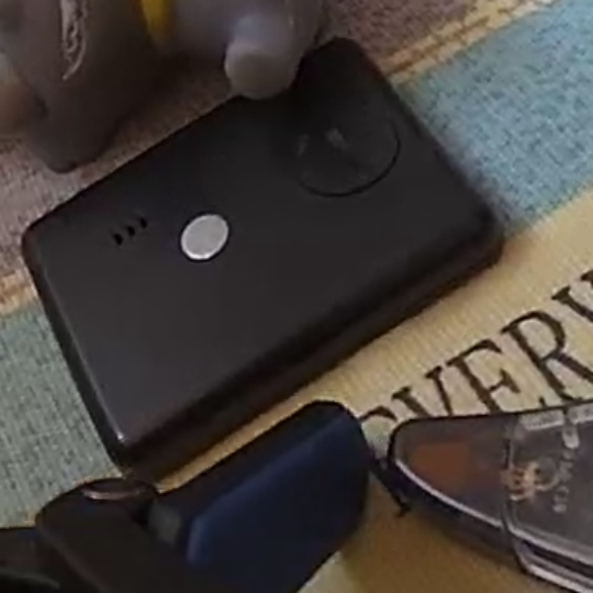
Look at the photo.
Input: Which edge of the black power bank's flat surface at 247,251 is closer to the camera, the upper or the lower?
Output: Lower
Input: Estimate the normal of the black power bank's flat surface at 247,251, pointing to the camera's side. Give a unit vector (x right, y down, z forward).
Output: x=-0.29, y=-0.50, z=-0.82
